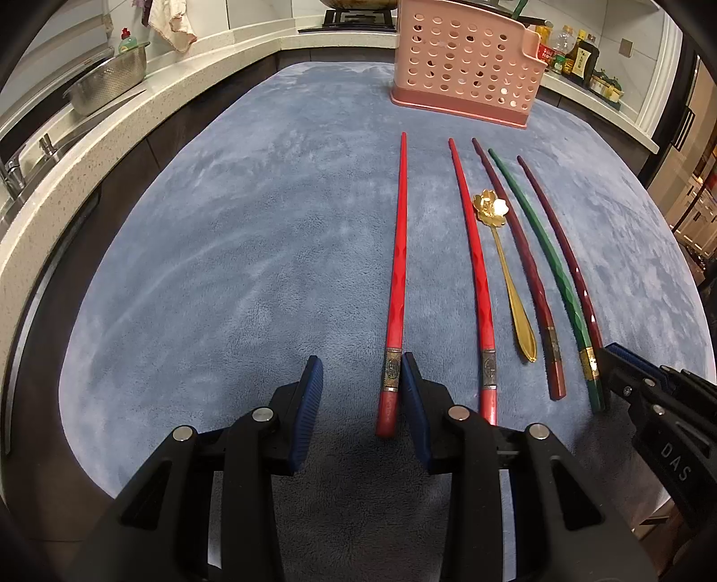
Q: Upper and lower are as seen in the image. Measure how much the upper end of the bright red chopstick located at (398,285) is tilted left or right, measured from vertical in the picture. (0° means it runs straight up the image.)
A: 4 degrees right.
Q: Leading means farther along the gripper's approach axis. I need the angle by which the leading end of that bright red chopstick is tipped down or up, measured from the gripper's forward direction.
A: 45 degrees up.
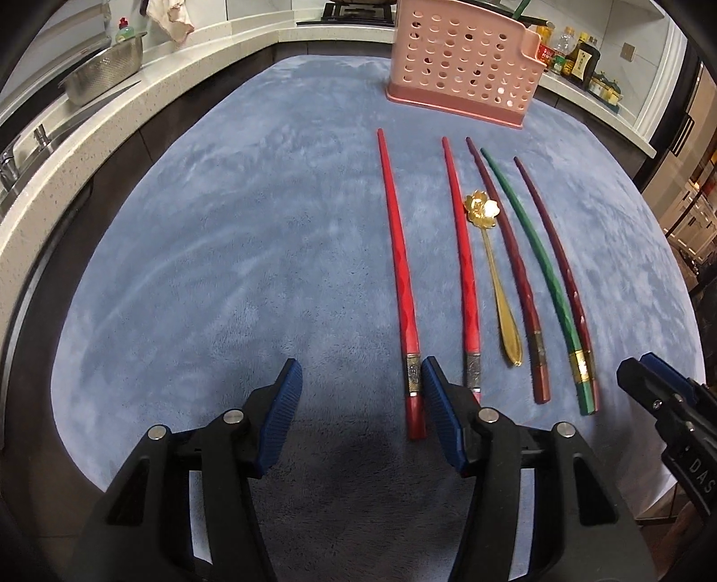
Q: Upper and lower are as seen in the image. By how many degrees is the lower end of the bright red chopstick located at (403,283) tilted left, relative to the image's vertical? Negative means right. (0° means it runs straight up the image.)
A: -7
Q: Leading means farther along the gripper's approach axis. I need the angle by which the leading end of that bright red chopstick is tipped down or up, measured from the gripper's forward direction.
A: 46 degrees up.
